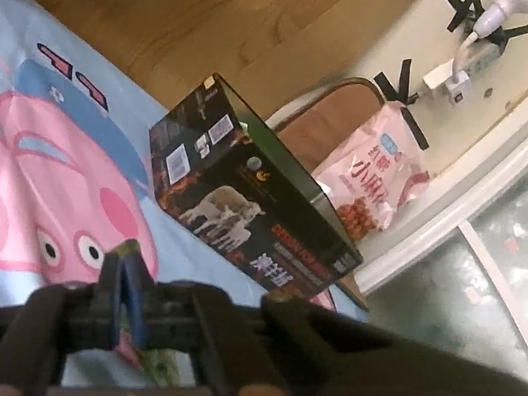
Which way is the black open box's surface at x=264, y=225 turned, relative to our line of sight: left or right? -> Right.
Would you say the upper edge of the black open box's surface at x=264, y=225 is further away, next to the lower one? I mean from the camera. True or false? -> False.
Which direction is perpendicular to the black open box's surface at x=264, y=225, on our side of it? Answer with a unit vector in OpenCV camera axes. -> (0.27, 0.59, -0.76)
